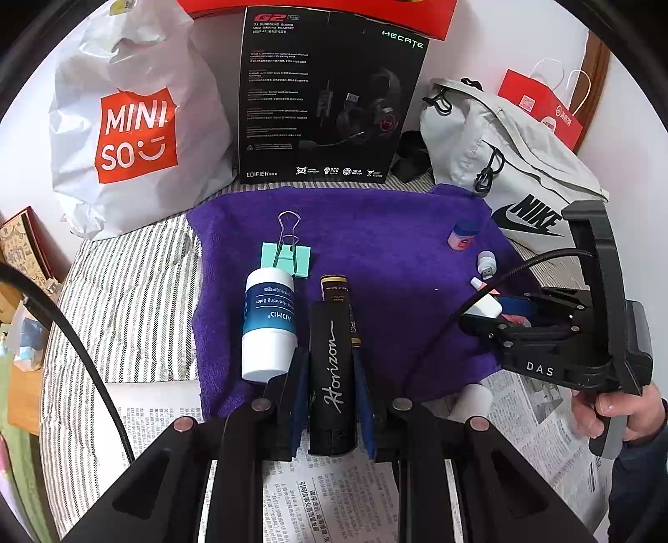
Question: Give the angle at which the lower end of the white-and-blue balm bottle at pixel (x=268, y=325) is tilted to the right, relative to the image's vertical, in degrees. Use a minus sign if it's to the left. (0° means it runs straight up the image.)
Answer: -1

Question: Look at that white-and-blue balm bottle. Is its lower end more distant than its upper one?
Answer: No

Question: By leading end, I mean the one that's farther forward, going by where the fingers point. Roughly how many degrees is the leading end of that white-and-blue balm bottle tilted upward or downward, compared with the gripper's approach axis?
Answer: 39° up

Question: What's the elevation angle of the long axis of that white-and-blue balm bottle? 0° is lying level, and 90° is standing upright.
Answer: 0°

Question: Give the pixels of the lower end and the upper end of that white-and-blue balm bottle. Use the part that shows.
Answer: (x=268, y=385) and (x=271, y=266)

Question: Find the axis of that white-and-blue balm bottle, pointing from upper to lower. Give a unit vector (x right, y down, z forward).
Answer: (0.11, 0.77, -0.63)

